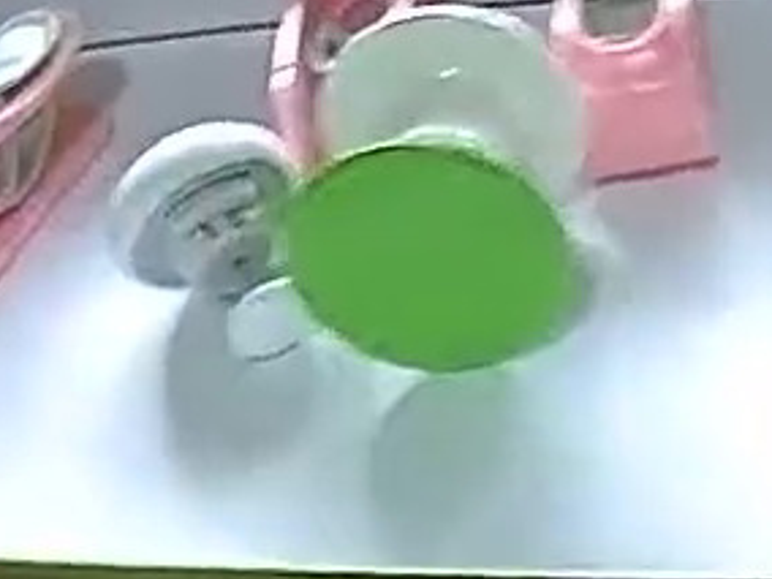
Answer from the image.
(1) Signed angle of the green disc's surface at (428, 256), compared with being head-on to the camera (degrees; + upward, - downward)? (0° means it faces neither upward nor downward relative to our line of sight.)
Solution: -37
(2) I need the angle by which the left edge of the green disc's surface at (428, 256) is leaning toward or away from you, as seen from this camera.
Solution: Away by 10°.
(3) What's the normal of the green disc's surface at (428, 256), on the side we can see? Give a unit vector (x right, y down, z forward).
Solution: [-0.16, 0.62, -0.77]
